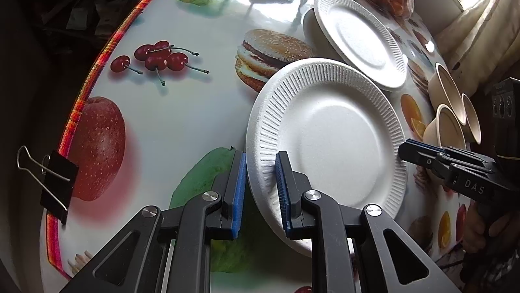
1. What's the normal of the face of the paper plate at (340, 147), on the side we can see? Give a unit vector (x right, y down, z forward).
[0.30, -0.18, -0.94]
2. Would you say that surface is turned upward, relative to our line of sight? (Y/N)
Y
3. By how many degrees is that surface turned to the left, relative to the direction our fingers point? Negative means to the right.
-20
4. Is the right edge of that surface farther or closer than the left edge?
Farther
